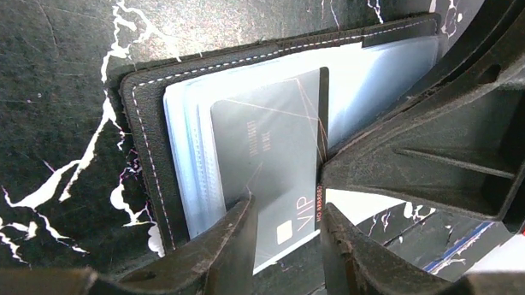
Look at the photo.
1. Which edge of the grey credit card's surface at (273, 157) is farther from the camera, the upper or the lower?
lower
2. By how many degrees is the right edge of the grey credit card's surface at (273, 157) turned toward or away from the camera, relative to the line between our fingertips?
36 degrees away
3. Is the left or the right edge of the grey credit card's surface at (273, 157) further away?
right
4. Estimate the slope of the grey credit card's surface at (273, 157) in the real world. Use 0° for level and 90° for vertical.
3 degrees
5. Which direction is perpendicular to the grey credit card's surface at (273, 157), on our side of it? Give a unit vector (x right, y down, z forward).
[0.53, 0.34, -0.77]
